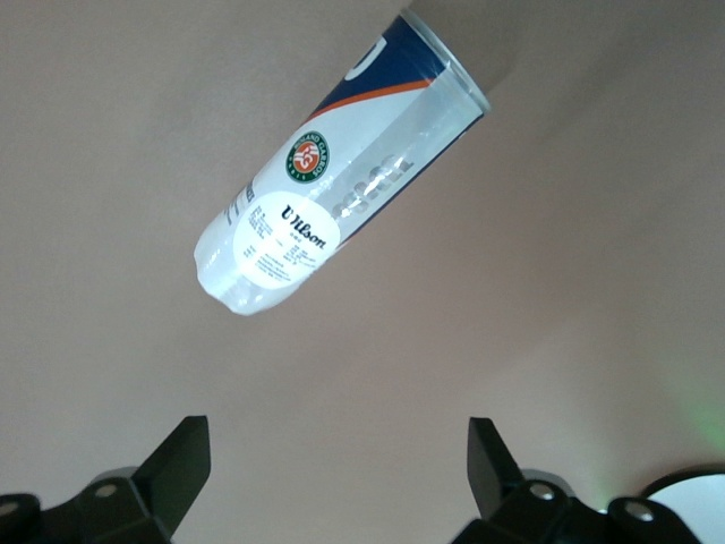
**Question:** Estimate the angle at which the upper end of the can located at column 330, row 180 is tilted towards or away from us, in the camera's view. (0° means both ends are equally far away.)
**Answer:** 19° towards

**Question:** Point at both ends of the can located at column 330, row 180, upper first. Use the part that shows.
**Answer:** column 451, row 52 and column 217, row 300

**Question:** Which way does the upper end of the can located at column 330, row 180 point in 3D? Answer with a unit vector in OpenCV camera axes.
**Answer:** [0.69, -0.63, -0.36]

